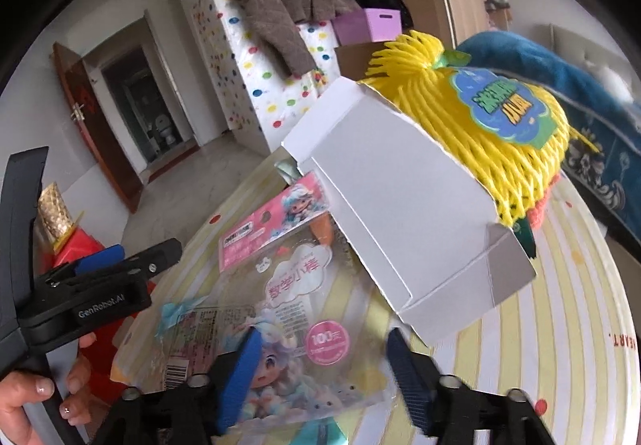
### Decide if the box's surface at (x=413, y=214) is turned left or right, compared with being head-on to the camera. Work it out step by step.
Normal (right, down, forward): [-0.63, -0.07, -0.78]
Result: Left.

